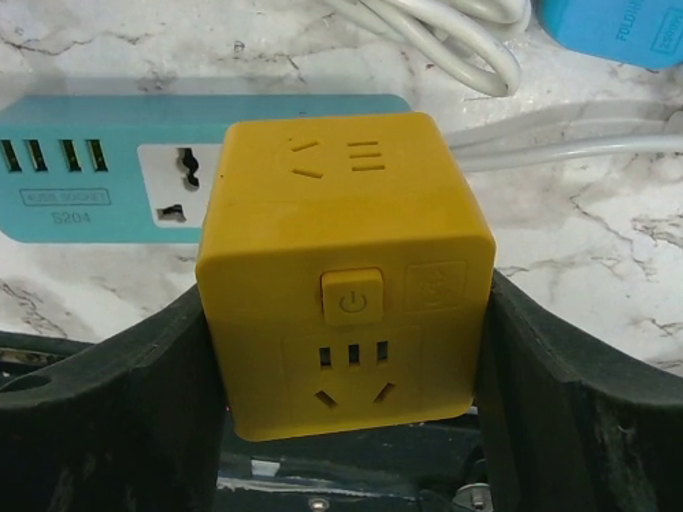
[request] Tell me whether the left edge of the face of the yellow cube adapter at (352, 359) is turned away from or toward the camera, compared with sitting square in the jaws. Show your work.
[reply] Normal (right, down, forward): [0.09, 0.58, -0.81]
Line between the fingertips: [1.00, -0.01, -0.09]
Result: Toward the camera
